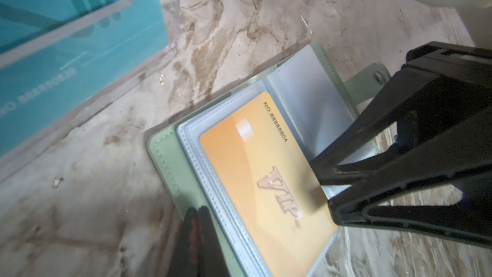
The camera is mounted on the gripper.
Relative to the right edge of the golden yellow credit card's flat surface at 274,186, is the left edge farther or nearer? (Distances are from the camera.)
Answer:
nearer
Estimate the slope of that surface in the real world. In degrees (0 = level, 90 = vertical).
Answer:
2 deg
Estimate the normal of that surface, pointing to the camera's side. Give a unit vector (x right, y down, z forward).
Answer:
[0.56, -0.14, -0.81]
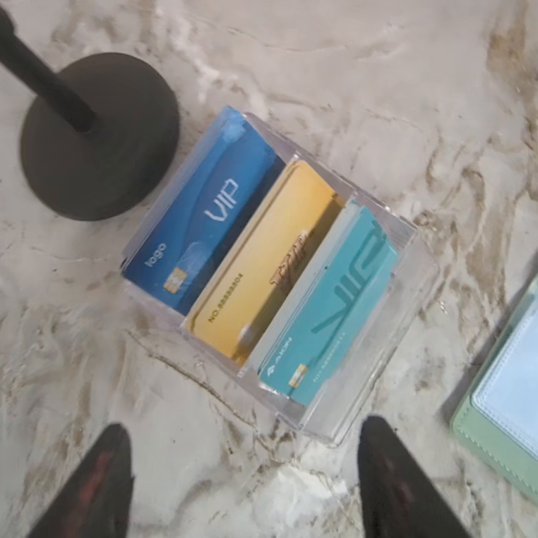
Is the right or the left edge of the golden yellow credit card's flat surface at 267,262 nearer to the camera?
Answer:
left
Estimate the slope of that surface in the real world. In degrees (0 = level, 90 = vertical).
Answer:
40 deg
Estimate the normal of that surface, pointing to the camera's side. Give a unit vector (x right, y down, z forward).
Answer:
[0.38, 0.24, -0.89]
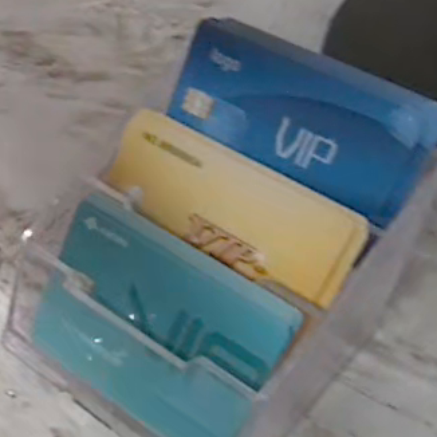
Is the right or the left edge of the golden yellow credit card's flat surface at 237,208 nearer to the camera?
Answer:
right
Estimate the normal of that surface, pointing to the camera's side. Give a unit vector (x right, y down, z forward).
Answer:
[-0.38, -0.06, -0.92]
